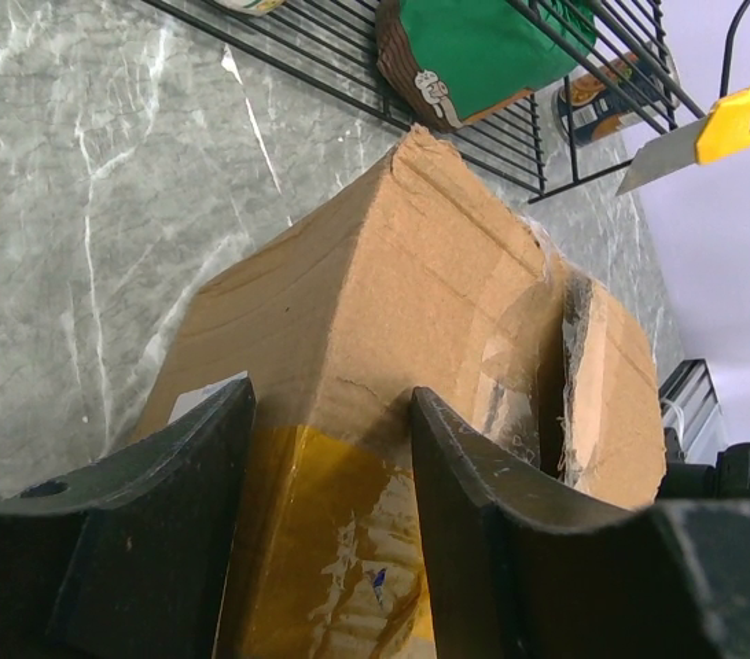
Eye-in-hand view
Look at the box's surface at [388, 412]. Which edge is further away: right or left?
the right edge
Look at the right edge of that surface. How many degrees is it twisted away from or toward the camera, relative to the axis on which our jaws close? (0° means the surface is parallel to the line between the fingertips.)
38 deg away from the camera
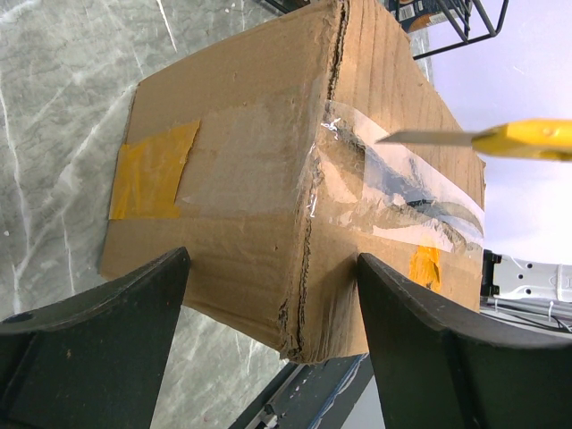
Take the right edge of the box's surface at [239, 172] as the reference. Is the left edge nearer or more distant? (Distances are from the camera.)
more distant
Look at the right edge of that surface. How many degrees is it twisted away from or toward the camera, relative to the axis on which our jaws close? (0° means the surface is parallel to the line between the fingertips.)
41 deg toward the camera
